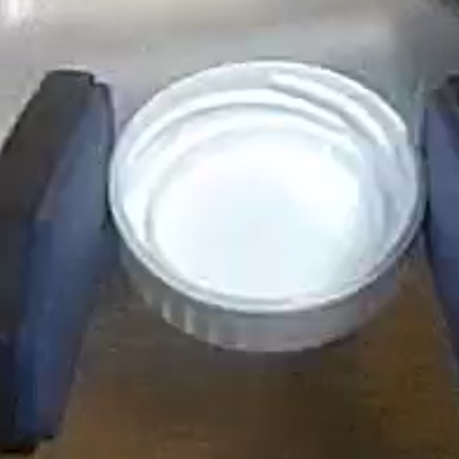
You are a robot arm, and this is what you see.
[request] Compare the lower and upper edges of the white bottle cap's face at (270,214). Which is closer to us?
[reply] the lower edge
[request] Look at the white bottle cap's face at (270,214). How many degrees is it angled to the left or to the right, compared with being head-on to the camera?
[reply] to the right by 3°
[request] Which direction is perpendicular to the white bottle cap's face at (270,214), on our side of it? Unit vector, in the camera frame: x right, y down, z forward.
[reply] x=0.03, y=-0.49, z=-0.87
